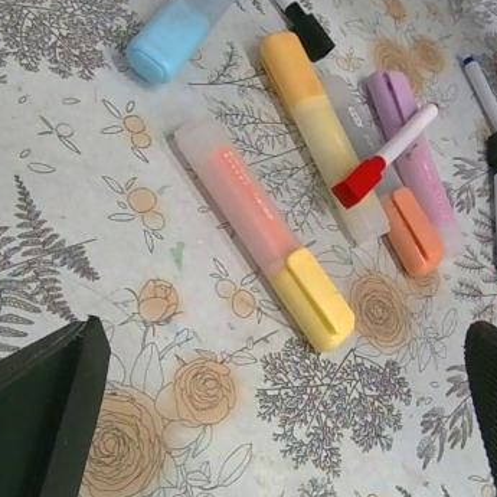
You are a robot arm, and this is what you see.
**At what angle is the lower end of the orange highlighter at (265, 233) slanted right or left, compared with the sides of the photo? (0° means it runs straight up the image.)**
right by 36 degrees

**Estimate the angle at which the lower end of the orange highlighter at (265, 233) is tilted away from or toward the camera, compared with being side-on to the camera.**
toward by 5 degrees

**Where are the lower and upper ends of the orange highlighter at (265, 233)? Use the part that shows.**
(343, 341) and (187, 123)

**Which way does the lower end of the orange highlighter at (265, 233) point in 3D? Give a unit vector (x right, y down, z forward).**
[0.58, 0.81, -0.08]

